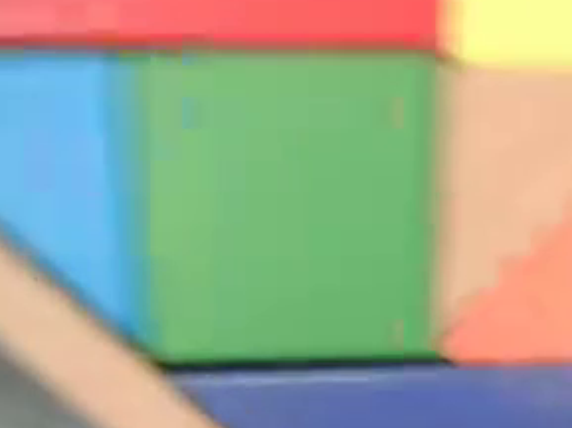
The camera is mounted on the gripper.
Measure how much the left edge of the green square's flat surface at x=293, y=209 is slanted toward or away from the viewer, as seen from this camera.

Away from the viewer by 8°.

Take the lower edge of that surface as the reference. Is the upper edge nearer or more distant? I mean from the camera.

Nearer.

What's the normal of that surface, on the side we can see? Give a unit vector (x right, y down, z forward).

x=-0.15, y=0.14, z=-0.98

